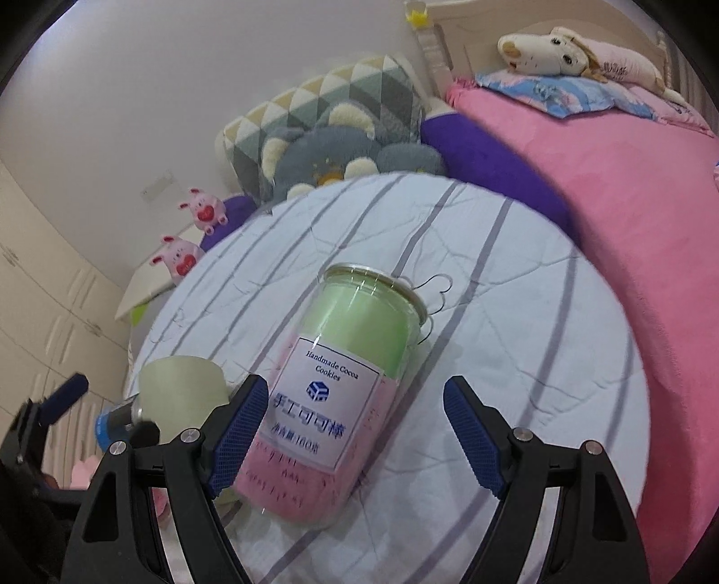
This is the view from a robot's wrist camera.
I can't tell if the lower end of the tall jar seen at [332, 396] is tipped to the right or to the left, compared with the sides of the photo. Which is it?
left

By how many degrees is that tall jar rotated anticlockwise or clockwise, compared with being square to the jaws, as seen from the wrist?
clockwise by 25 degrees

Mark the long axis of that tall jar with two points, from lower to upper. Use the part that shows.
[283, 518] and [380, 271]

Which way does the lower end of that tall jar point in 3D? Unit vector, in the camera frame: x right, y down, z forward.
(-0.34, 0.85, -0.40)

